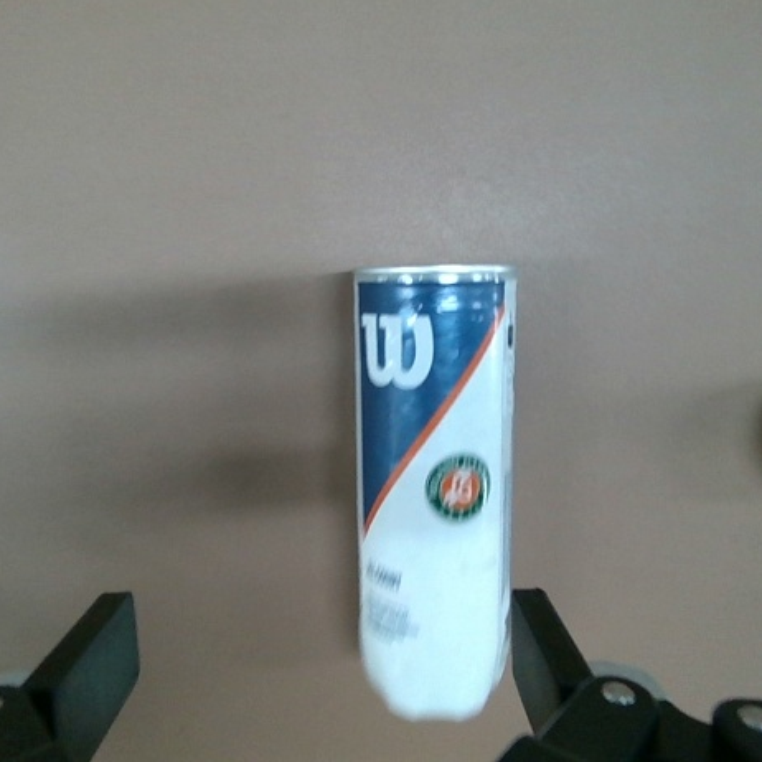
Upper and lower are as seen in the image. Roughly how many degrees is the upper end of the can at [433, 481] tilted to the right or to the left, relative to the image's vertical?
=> 1° right
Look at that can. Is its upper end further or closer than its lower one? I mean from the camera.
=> closer
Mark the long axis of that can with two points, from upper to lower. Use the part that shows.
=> [436, 266] and [431, 720]
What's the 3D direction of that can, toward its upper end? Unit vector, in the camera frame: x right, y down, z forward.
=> [0.00, -0.98, -0.19]
